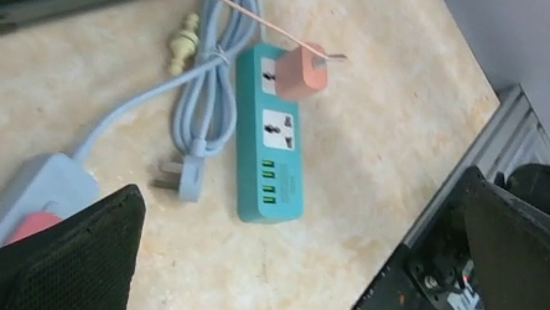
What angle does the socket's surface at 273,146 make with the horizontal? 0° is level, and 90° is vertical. 1°.
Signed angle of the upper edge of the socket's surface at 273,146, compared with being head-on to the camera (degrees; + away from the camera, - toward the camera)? 16
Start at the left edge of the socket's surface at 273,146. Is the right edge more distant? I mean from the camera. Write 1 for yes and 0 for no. 1
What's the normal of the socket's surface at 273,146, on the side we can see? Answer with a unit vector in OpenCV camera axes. [0.57, -0.22, -0.79]
